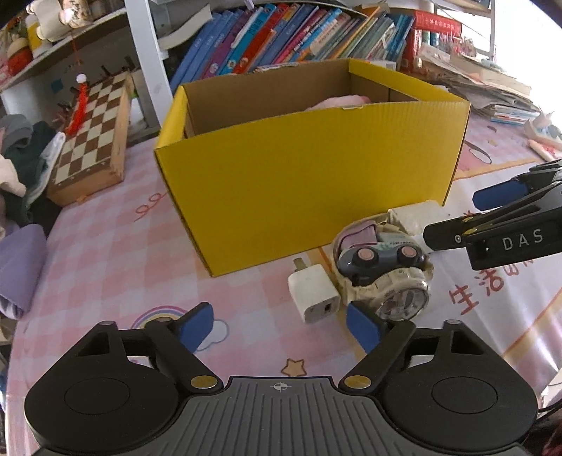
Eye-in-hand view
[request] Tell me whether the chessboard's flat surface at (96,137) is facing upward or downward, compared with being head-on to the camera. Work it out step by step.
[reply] Normal (right, down, forward): [0.01, -0.36, -0.93]
Result: up
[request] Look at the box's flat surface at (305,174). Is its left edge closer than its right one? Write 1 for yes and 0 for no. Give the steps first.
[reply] Normal (right, down, forward): [0.29, 0.65, -0.70]
Result: 1
